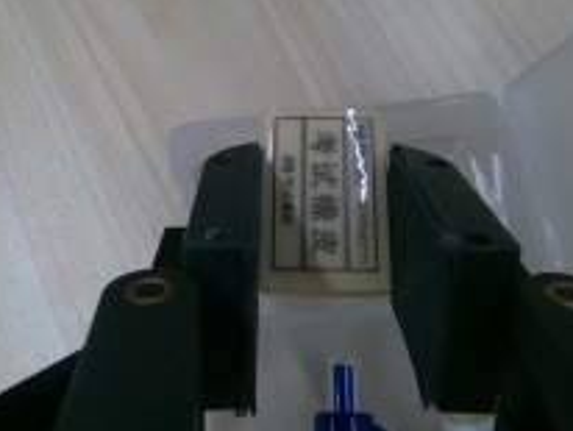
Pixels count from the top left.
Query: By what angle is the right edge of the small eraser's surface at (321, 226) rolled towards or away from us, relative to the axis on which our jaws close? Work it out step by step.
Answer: Normal (right, down, forward): [-0.07, -0.05, -1.00]
Line between the fingertips: [1.00, 0.00, 0.04]
Result: Towards by 7°.
